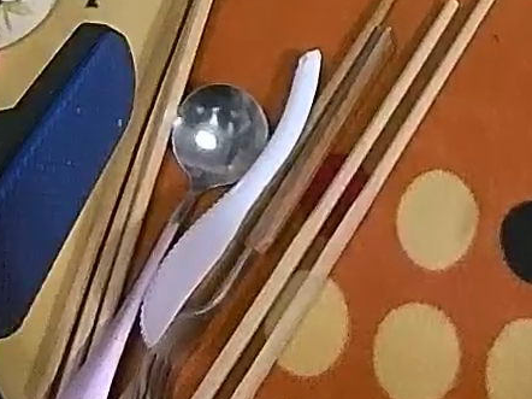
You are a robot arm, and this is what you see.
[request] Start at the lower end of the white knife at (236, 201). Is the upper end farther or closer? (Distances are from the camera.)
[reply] farther
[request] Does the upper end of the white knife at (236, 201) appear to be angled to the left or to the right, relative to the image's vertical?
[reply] right
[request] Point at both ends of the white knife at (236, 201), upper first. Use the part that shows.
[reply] (335, 62) and (137, 337)
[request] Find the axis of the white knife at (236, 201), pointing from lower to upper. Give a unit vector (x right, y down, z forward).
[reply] (0.49, -0.74, 0.46)
